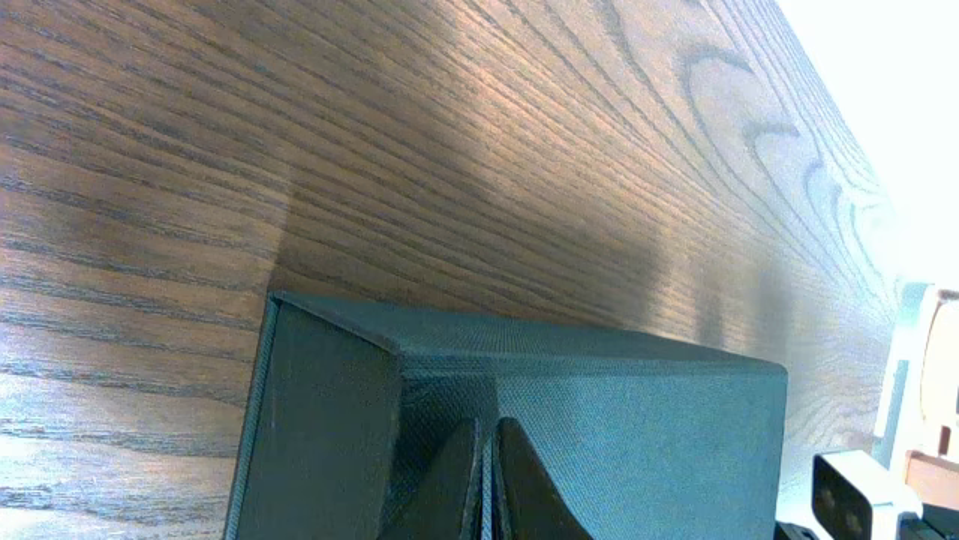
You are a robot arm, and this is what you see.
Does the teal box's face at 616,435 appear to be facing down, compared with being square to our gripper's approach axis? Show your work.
Normal (right, down, forward): x=0.62, y=0.06, z=-0.79
Fingers: x=0.01, y=-0.44, z=0.90
Result: No

